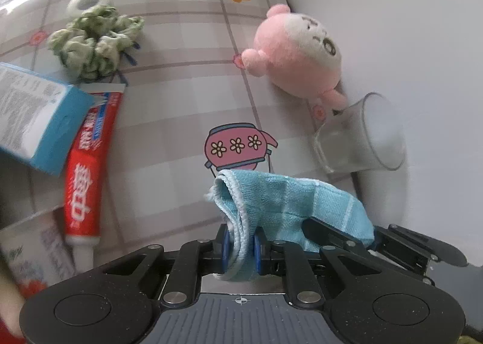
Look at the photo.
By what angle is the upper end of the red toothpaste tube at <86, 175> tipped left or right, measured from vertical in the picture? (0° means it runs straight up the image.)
9° right.

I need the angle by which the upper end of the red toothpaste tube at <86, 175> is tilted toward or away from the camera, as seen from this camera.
14° away.

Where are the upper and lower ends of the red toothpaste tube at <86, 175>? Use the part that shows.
<110, 80> and <80, 272>

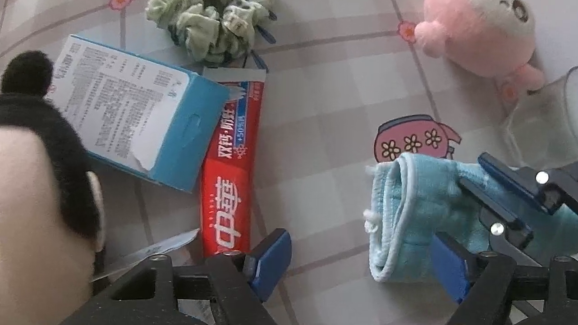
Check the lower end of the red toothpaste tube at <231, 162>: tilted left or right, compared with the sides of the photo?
Left.

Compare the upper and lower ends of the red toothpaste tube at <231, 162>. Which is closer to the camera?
Lower.

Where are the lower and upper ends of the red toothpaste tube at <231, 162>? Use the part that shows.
<219, 257> and <250, 68>

